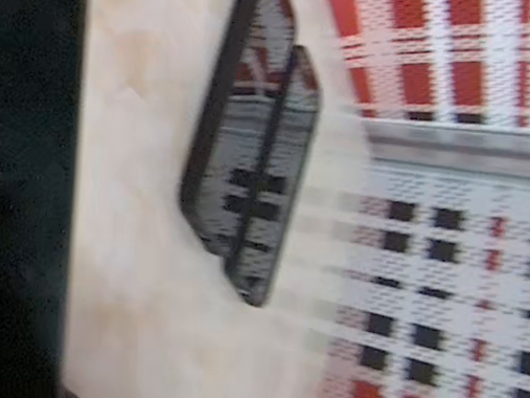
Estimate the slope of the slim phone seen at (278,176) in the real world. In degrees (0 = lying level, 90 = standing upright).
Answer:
0 deg
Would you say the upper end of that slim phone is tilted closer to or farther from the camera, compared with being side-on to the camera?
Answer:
Farther
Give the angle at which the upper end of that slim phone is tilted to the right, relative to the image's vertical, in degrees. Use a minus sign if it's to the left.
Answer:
16
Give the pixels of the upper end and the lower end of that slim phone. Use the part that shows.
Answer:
(314,48) and (242,300)
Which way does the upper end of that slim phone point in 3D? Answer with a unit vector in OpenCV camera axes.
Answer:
(0.26, -0.88, 0.41)
